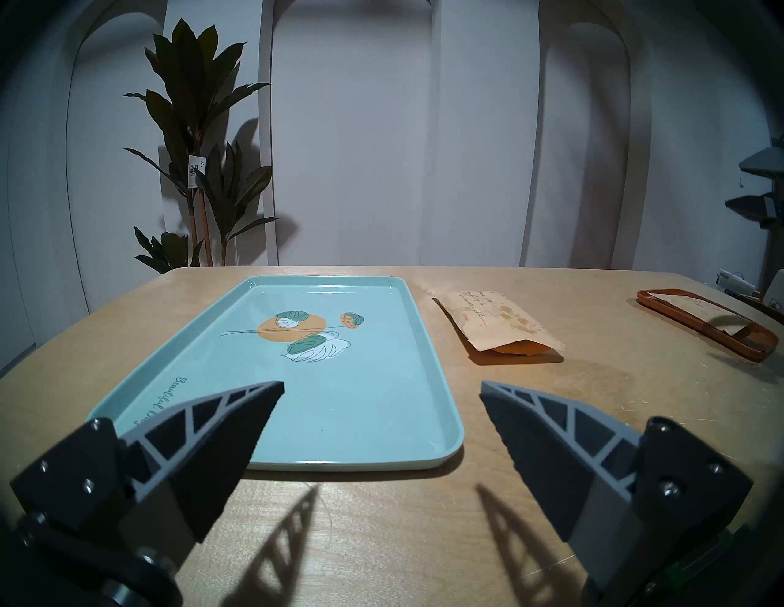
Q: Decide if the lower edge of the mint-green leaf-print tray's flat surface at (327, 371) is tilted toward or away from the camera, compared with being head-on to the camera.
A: Toward.
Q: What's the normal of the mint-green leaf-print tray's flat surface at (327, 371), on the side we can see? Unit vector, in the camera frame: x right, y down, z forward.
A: (0.03, -0.93, -0.37)
